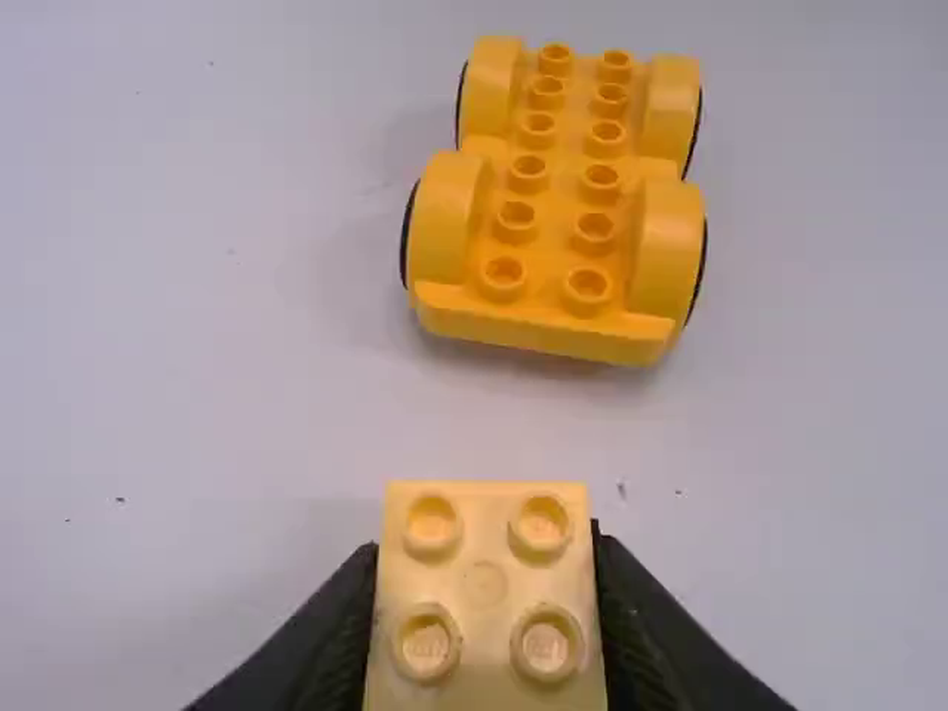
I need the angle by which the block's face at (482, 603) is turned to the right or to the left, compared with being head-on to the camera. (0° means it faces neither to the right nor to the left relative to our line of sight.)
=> 0°
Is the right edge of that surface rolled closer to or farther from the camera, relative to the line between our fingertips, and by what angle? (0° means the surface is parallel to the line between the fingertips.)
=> farther by 1°
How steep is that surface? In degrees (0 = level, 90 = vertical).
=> 3°
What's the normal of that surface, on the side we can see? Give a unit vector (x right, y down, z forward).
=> x=-0.01, y=-0.51, z=-0.86
